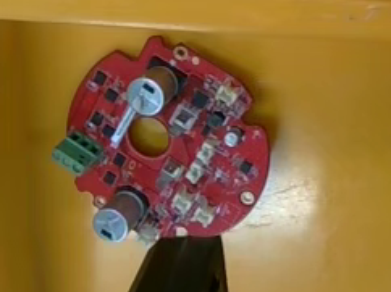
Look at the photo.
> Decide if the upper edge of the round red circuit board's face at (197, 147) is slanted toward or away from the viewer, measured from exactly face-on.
Toward.
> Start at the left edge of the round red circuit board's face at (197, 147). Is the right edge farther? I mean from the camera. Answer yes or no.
No.
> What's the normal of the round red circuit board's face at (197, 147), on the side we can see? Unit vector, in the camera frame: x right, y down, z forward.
x=-0.39, y=0.44, z=-0.81
